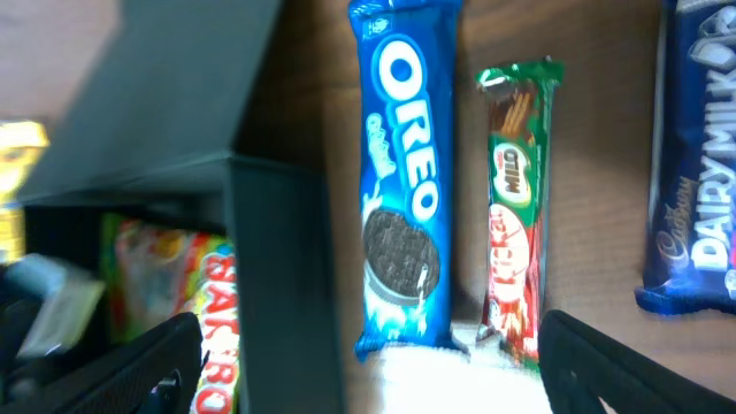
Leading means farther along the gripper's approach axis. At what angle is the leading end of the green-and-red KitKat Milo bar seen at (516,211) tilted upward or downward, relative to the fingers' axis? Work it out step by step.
Ends: upper (519,63); lower (512,359)
Axis, lower to upper (right, down, forward): [0.04, -1.00, 0.03]
Fingers: [0.00, -0.42, 0.91]
Result: Up by 63°.
